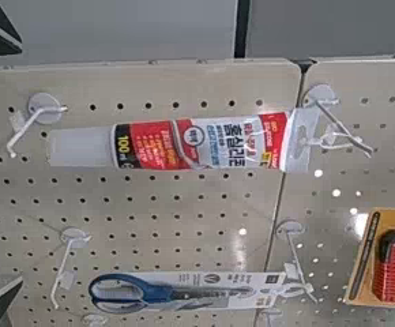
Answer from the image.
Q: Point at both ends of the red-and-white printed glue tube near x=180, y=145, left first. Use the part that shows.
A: x=48, y=150 and x=318, y=140
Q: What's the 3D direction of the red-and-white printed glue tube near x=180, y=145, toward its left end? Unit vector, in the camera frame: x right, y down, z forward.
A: [-0.99, 0.04, -0.10]
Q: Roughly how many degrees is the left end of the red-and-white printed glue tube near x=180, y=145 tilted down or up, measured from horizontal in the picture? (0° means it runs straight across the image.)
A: down by 2 deg
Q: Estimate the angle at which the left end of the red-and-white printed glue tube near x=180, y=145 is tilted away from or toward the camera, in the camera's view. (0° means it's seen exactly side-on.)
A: toward by 3 deg
